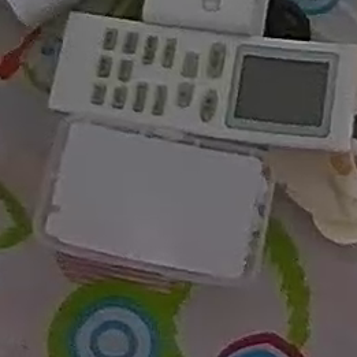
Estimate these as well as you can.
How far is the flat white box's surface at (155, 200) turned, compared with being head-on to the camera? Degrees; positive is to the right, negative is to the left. -6
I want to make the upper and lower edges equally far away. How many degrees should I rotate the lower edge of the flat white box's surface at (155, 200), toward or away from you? Turn it away from me by 4°.
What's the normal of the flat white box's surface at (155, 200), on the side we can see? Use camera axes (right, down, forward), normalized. [-0.08, -0.09, -0.99]
